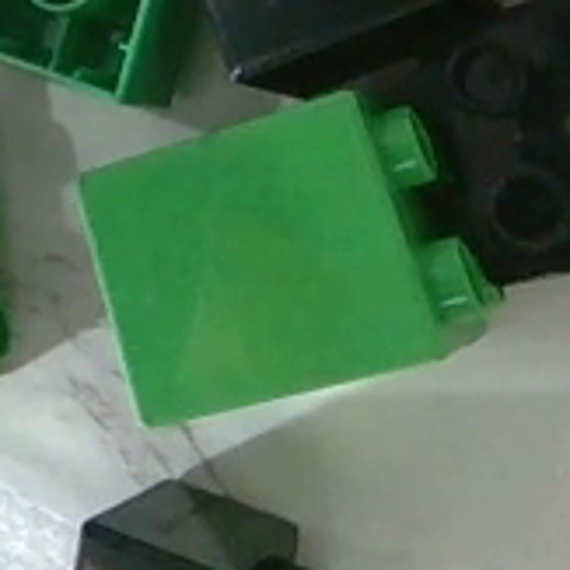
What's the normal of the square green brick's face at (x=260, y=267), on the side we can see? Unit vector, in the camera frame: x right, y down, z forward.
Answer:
[-0.26, 0.09, -0.96]
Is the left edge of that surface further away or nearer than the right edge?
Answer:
Further away.
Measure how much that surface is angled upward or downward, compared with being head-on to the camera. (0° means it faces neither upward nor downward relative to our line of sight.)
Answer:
5° down.
